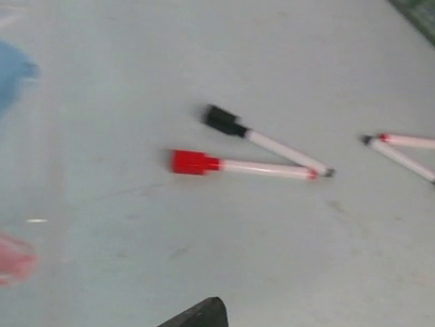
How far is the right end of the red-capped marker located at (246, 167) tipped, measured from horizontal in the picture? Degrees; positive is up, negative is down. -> -5
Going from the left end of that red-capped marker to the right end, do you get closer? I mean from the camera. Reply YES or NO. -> NO
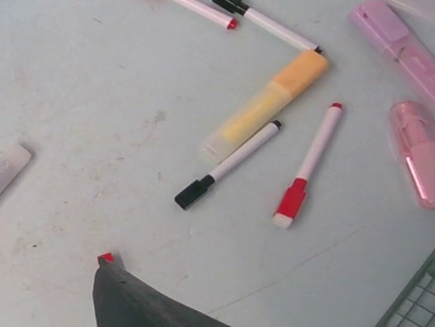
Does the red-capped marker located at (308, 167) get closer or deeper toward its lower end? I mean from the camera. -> closer
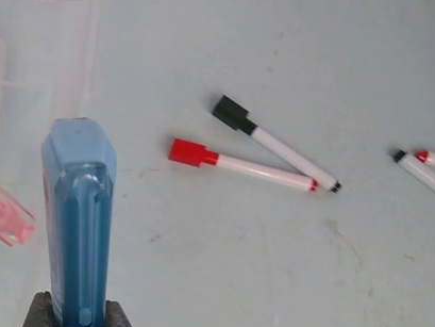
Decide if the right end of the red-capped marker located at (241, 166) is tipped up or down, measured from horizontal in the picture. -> down
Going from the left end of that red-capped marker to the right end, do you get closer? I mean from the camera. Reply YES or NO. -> NO
